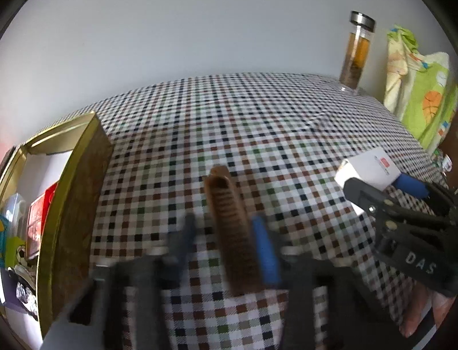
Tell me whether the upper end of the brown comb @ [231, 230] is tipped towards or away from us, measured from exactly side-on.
Away from us.

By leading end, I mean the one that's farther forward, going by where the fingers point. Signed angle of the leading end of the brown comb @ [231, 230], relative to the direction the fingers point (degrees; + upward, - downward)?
40

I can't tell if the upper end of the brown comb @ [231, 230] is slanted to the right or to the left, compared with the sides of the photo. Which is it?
To the left.

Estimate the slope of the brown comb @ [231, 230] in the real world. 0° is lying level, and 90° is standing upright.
4°.

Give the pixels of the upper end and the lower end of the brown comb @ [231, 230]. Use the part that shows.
[216, 166] and [246, 294]

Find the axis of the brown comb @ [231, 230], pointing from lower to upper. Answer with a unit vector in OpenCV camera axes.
(-0.21, -0.81, 0.54)

